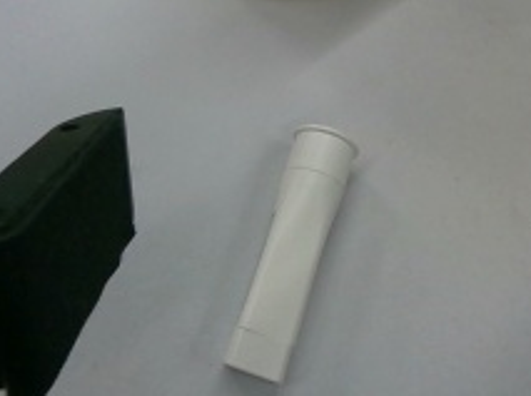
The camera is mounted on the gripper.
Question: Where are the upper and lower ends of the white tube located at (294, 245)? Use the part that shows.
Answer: (329, 128) and (255, 375)

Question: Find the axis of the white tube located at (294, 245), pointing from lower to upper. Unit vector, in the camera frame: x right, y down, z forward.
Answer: (0.31, -0.90, 0.31)

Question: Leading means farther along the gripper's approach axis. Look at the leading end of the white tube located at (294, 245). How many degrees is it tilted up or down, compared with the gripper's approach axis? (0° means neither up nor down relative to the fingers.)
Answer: 42 degrees up.

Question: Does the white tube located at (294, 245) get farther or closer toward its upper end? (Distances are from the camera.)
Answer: Farther.

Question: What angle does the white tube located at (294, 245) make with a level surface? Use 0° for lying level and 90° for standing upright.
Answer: 3 degrees.

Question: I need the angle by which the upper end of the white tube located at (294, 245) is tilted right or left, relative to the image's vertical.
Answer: 17 degrees right.

